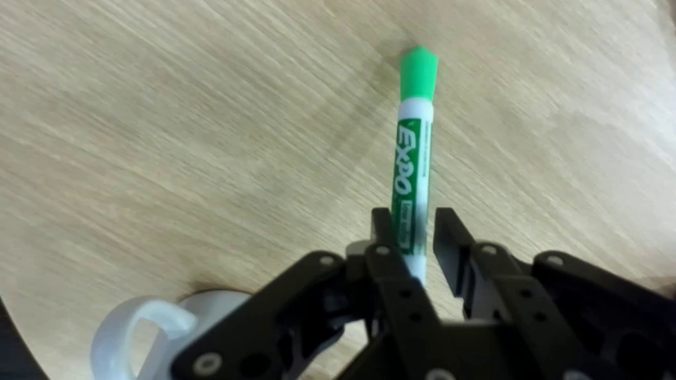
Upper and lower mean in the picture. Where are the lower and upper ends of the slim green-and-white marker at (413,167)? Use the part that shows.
(406,282) and (419,46)

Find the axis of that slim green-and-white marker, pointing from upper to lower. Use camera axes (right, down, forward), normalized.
x=-0.07, y=0.99, z=-0.11

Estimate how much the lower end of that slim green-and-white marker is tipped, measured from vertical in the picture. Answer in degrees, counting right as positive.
-3

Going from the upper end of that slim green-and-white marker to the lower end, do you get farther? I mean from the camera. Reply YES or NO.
NO

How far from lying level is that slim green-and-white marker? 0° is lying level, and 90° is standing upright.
34°

